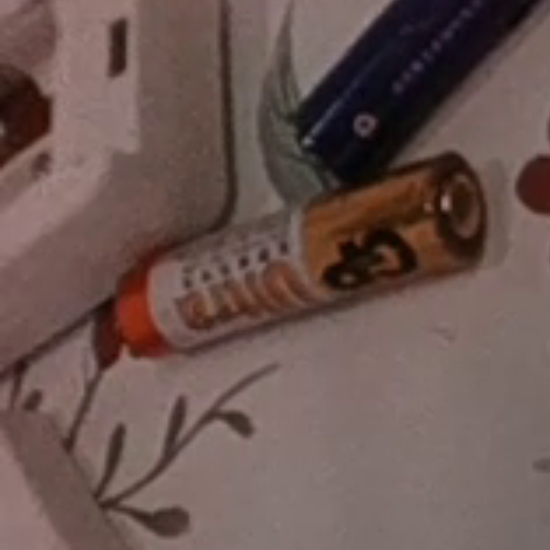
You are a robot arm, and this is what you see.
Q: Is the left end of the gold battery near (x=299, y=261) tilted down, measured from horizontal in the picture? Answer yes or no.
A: yes
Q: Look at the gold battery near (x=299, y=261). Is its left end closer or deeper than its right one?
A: deeper
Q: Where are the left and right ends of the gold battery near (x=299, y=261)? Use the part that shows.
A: (x=114, y=328) and (x=486, y=204)
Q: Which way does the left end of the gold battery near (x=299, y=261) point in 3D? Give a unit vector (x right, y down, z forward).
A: [-0.77, 0.22, 0.60]
